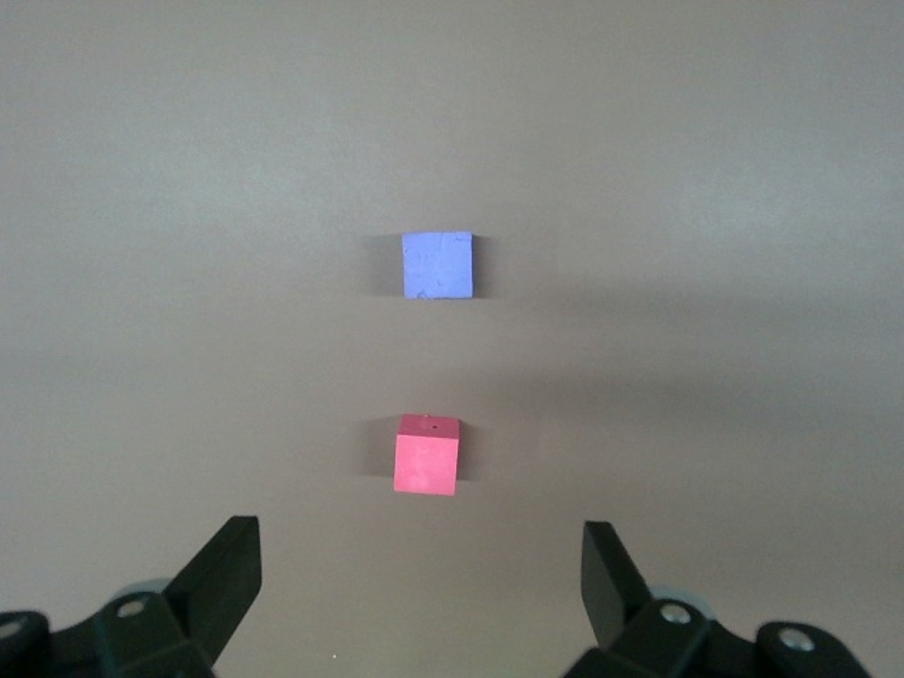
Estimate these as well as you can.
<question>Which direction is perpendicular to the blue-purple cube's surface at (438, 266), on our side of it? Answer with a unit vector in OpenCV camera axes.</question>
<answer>x=0.03, y=0.19, z=-0.98</answer>
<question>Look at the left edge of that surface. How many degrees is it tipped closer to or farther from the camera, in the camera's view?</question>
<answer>1° closer.</answer>
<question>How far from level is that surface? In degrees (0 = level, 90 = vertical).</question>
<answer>2°.</answer>
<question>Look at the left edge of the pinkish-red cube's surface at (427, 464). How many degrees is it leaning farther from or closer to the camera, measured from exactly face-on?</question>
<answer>2° farther.</answer>
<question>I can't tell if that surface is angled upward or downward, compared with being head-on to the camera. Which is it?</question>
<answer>Down.</answer>
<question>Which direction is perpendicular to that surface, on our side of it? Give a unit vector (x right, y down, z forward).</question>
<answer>x=0.00, y=0.16, z=-0.99</answer>
